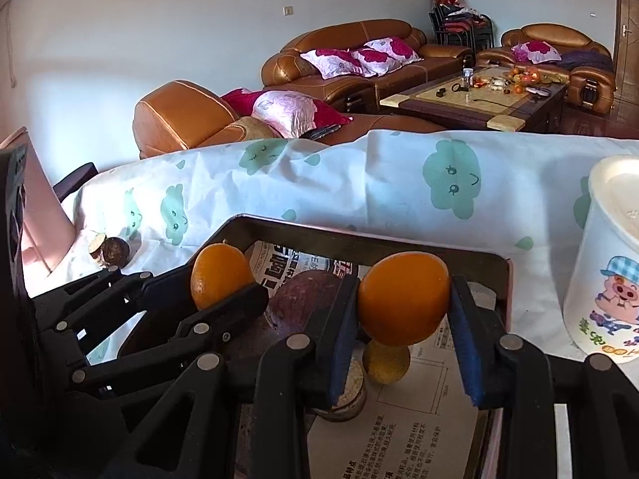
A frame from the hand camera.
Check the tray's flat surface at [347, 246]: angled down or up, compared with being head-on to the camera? down
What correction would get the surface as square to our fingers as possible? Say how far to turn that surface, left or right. turn it 17° right
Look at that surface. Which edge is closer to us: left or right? the right edge
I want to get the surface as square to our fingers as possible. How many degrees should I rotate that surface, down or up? turn it 28° up
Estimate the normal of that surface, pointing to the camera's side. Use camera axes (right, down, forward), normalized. (-0.42, 0.73, -0.54)
